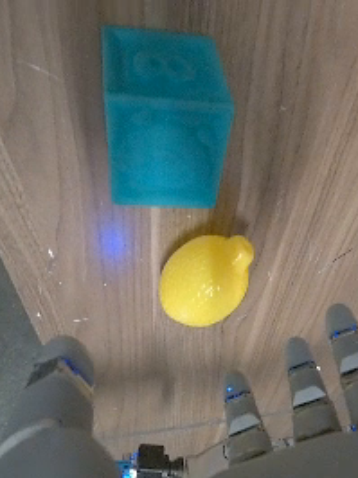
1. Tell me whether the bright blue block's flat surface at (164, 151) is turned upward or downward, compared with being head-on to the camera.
Down
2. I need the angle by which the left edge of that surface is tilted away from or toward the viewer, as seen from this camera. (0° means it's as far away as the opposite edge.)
Toward by 2°
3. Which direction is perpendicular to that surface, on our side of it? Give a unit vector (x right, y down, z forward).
(0.06, 0.68, -0.74)
